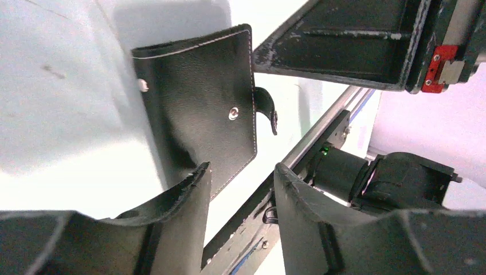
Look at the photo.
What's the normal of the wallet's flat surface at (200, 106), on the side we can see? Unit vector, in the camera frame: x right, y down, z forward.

[0.72, 0.37, -0.58]

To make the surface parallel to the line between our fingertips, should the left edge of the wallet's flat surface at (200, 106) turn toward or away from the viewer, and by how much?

Turn it 47° away from the viewer

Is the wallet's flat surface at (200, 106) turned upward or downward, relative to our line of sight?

Down

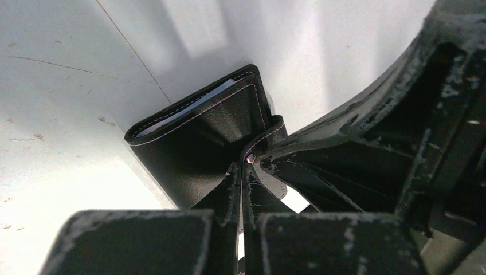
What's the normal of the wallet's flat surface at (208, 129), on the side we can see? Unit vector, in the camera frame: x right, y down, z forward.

[0.51, 0.37, -0.77]

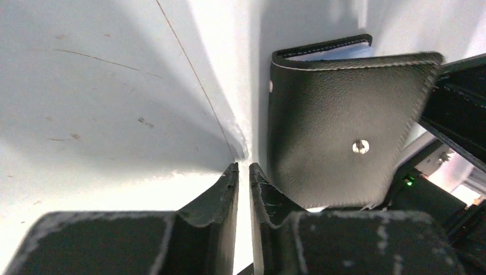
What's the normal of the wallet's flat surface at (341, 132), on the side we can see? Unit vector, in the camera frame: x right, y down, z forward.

[0.07, 0.56, -0.82]

